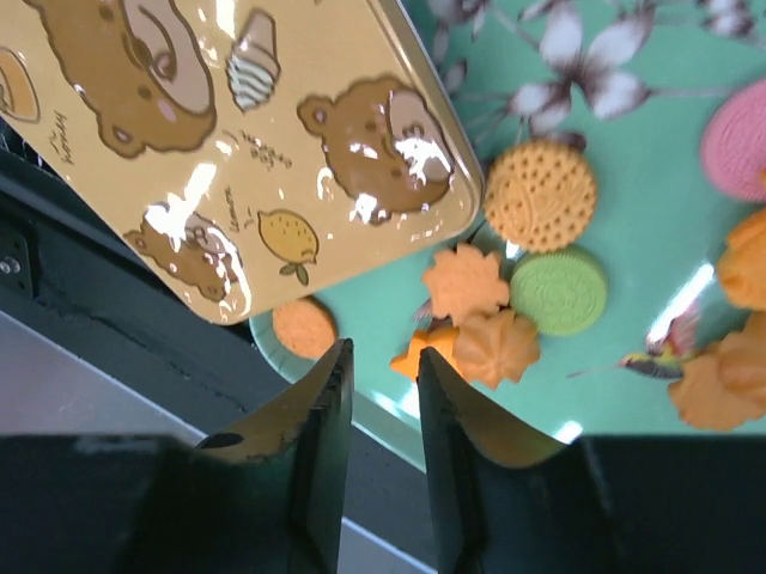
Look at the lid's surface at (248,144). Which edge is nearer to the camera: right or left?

Right.

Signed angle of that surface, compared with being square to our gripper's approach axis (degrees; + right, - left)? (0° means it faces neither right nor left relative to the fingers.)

-13

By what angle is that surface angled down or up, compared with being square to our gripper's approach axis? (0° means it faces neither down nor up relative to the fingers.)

10 degrees up.

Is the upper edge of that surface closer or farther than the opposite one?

Closer.

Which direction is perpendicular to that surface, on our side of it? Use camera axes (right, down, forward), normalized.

(-0.22, 0.62, -0.75)

